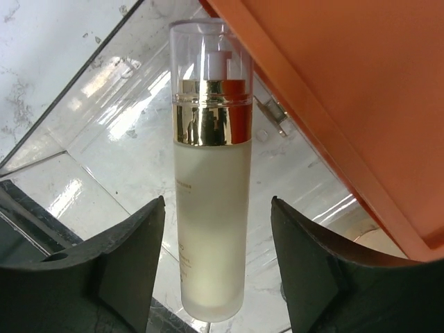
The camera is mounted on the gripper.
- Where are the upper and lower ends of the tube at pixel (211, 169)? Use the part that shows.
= (210, 19) and (212, 322)
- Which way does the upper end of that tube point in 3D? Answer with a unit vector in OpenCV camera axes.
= (0.00, -0.95, -0.32)
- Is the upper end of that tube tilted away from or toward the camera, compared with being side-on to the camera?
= toward
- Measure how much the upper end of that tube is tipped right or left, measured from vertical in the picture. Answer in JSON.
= {"direction": "none", "degrees": 0}
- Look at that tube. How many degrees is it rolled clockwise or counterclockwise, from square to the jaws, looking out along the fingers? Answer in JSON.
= {"direction": "clockwise", "degrees": 1}
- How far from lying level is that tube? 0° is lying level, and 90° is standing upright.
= 0 degrees
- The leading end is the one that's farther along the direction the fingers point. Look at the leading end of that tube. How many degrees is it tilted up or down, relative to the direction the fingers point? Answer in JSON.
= {"direction": "up", "degrees": 59}
